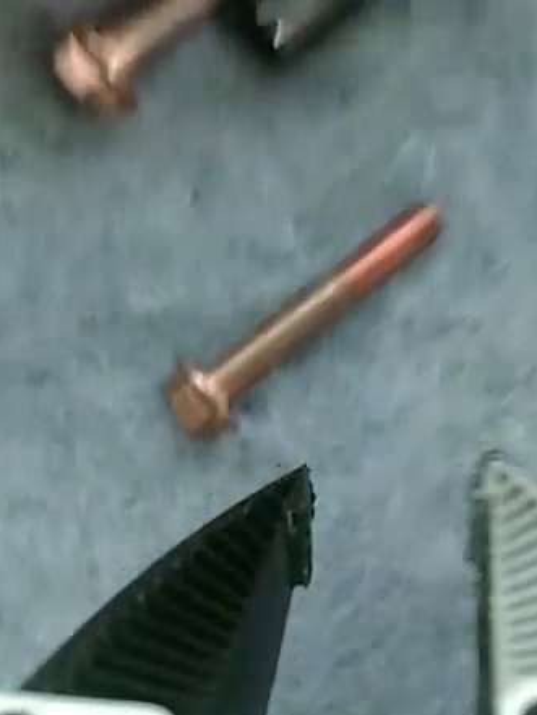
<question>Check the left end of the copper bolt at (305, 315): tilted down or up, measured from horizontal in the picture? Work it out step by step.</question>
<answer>Ends: left (175, 419); right (437, 209)
Result: Down</answer>
